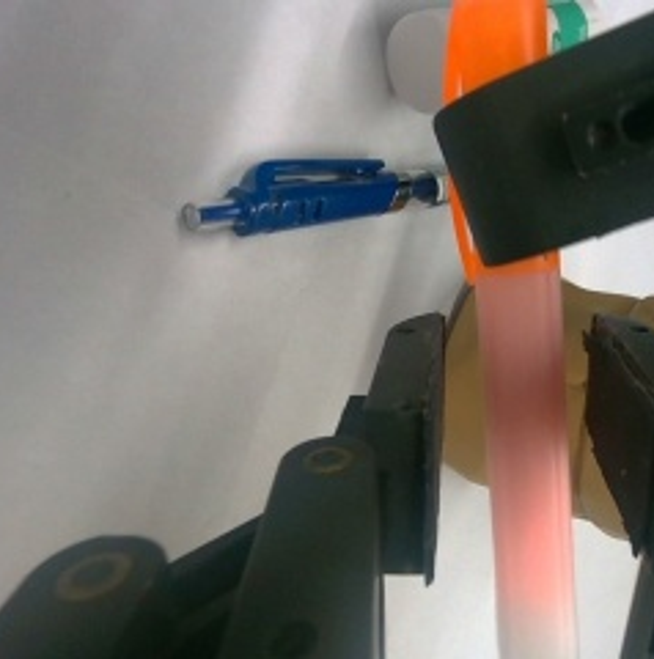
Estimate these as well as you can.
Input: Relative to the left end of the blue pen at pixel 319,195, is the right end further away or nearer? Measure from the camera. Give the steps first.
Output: Ends: right 446,178; left 181,214
Axis, left to right (right, down, forward): [0.76, -0.27, 0.59]
Result: further away
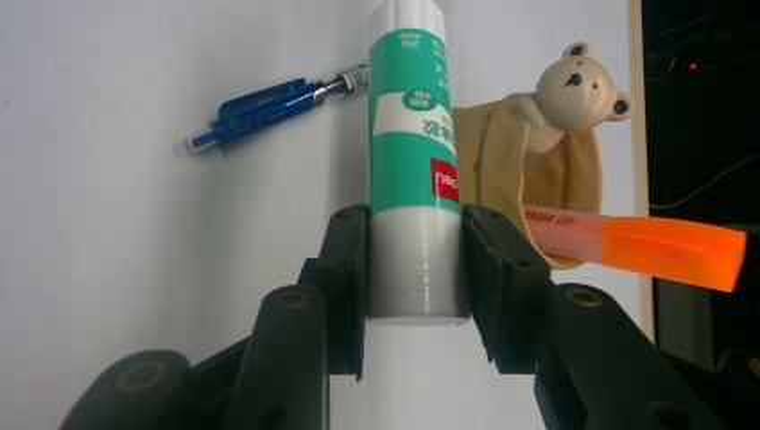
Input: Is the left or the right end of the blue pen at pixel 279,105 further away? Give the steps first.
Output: Ends: right 369,71; left 183,140
Axis, left to right (right, down, forward): [0.71, -0.46, 0.53]
Result: the right end
